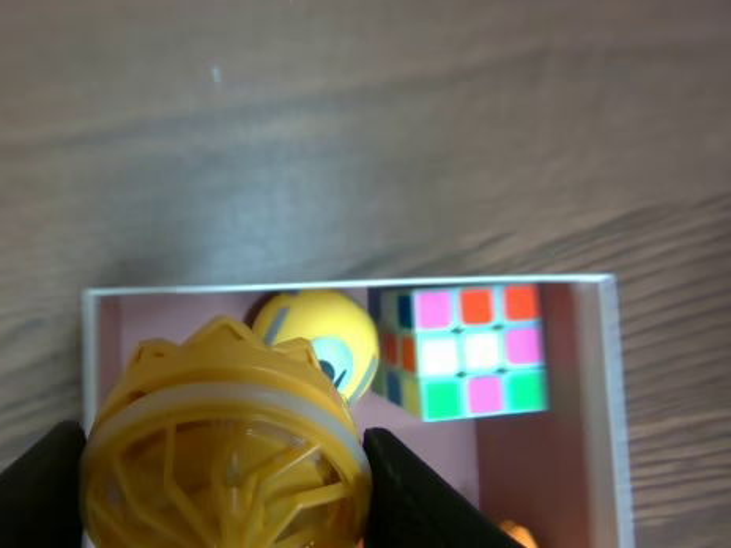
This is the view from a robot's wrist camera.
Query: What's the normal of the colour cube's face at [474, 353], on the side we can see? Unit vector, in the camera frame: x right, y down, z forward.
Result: (0.31, -0.04, -0.95)
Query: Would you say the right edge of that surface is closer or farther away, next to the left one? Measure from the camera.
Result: Farther away
